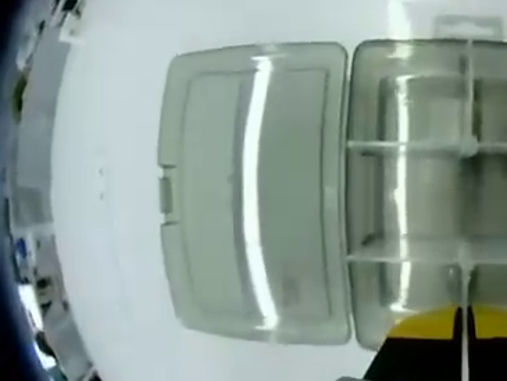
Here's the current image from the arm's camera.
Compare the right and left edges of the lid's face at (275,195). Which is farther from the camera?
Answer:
Left.
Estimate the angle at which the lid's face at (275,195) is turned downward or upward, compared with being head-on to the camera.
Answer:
Down by 4°.
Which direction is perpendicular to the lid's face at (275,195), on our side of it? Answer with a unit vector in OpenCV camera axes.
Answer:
[-0.36, 0.04, -0.93]
